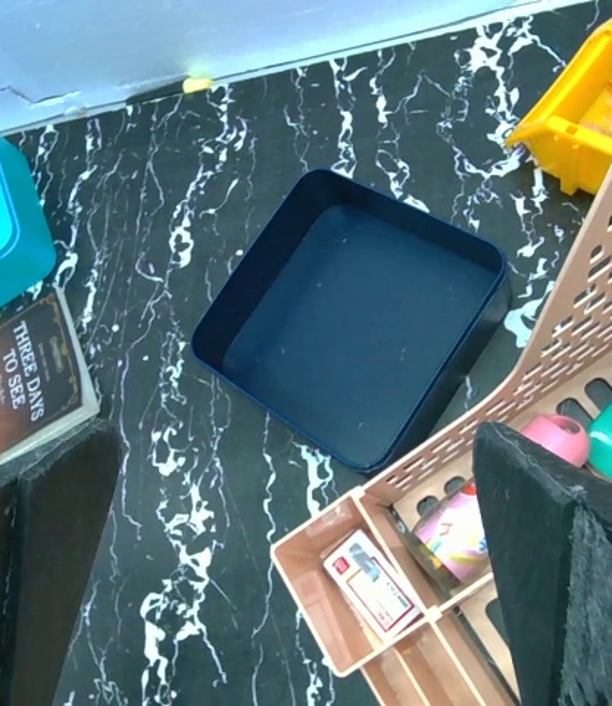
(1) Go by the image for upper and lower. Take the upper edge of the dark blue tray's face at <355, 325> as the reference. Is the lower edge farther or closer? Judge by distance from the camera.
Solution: Closer
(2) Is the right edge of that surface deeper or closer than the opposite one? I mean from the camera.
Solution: Closer
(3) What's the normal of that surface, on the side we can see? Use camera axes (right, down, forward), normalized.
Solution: (-0.34, -0.31, -0.89)
